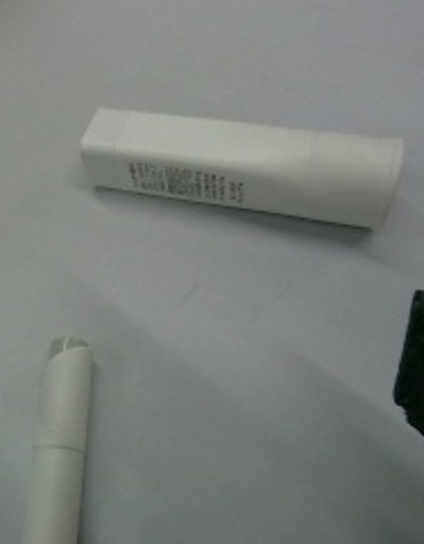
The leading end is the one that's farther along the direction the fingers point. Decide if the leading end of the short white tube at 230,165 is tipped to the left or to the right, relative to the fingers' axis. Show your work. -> Ends: left 82,143; right 395,190
Axis, right to left (right, down, forward): (-0.96, -0.23, 0.17)
Fingers: (-0.20, -0.31, 0.93)
Result: To the left.
